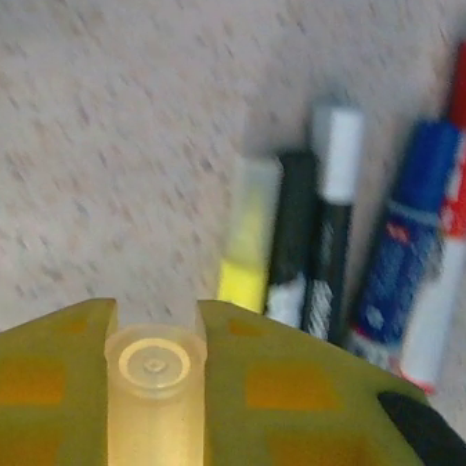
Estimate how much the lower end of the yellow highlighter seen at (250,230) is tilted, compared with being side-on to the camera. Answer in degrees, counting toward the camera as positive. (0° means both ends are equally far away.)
-7
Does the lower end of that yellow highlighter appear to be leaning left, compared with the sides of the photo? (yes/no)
yes
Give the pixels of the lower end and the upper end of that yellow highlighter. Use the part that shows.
(236,309) and (263,153)
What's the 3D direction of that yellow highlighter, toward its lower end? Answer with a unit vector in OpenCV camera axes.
[-0.18, 0.98, 0.14]
